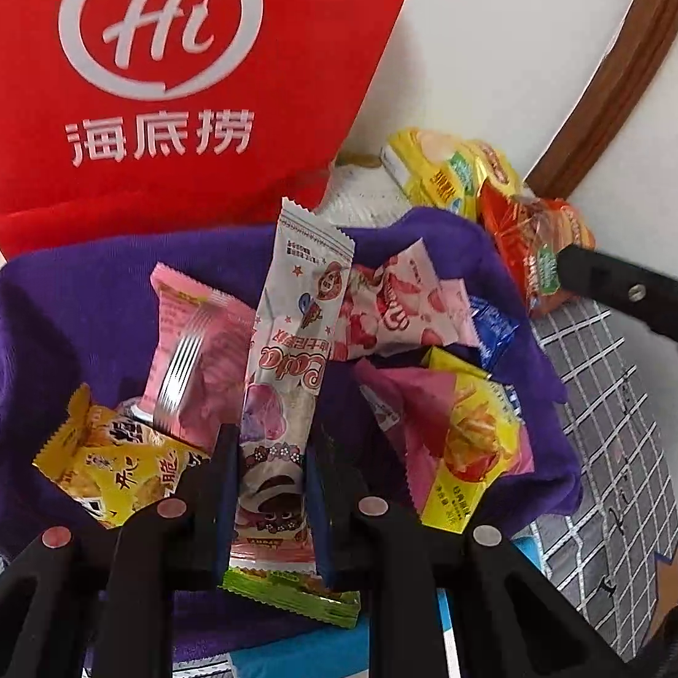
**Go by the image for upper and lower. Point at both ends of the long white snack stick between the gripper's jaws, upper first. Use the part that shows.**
[317, 202] and [254, 567]

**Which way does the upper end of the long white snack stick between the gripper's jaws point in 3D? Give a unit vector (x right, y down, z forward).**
(0.15, -0.98, 0.13)

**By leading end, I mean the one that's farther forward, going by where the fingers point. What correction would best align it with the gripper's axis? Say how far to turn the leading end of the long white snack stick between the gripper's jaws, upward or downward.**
turn it downward by 69°

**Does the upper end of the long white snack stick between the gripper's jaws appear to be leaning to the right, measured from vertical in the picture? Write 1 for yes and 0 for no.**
1

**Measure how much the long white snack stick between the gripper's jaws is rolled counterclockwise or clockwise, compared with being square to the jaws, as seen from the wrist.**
clockwise by 10°

